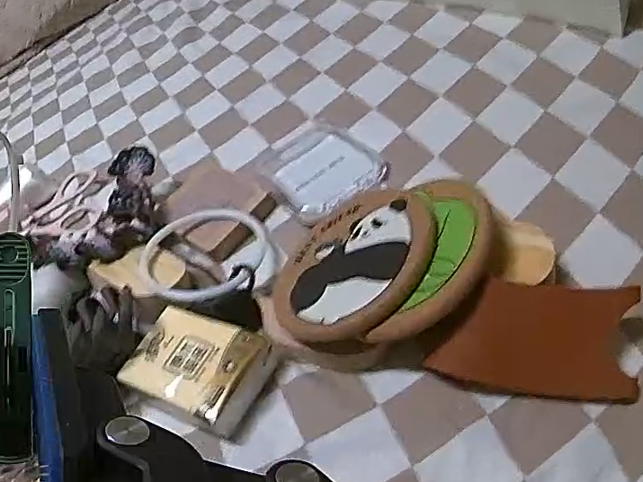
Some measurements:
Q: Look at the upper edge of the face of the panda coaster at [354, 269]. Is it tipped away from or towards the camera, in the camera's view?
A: Away.
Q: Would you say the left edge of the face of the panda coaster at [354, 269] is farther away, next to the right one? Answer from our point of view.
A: Yes.
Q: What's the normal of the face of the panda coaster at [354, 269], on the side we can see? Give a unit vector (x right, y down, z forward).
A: x=-0.53, y=-0.67, z=-0.52
